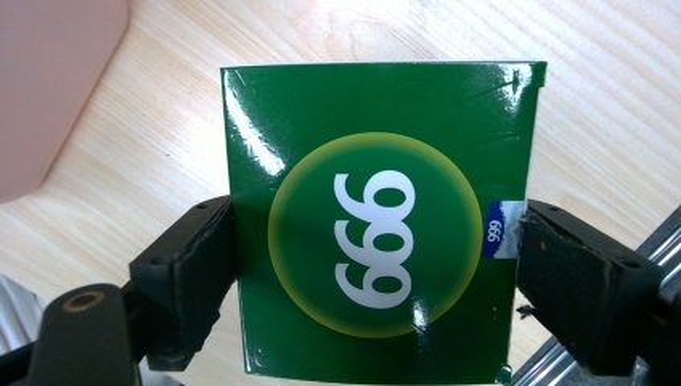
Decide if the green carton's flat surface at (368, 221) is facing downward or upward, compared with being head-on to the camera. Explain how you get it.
Normal (right, down, forward): [-0.11, 0.21, -0.97]
Result: downward
